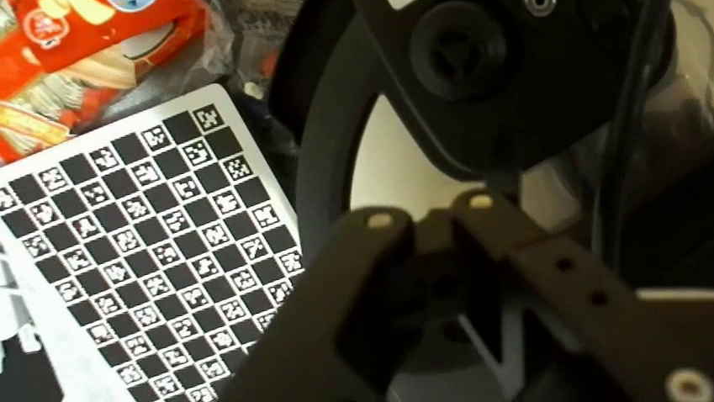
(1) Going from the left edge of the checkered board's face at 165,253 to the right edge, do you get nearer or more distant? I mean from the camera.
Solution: nearer
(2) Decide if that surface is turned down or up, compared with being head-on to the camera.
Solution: down
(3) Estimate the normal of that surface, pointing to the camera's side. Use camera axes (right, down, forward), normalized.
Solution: (-0.22, 0.42, -0.88)
